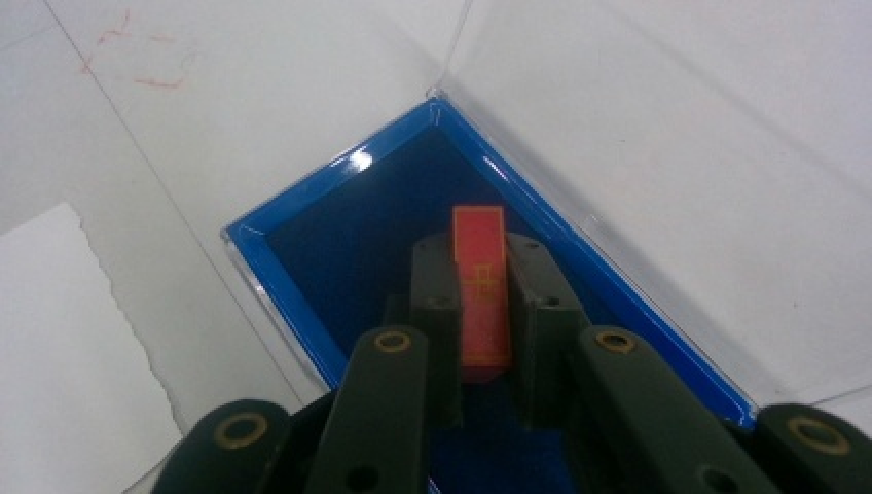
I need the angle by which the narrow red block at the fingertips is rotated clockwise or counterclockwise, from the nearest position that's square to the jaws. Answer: 2° CCW.
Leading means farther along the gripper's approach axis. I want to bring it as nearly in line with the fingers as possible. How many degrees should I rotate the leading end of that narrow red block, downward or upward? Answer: Turn it 49° down.
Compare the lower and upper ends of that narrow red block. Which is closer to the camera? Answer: Lower.
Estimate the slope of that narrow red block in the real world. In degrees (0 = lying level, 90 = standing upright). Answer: 1°.
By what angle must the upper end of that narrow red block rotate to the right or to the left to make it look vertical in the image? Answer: Turn it 4° right.
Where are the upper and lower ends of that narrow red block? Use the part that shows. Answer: (476, 205) and (487, 381)
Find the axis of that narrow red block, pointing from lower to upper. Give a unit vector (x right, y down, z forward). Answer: (-0.02, -0.92, 0.39)
